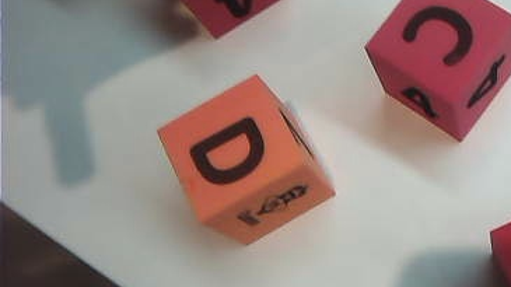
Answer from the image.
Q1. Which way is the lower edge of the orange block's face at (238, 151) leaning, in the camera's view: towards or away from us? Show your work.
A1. Normal (right, down, forward): [-0.36, -0.33, -0.87]
Result: towards

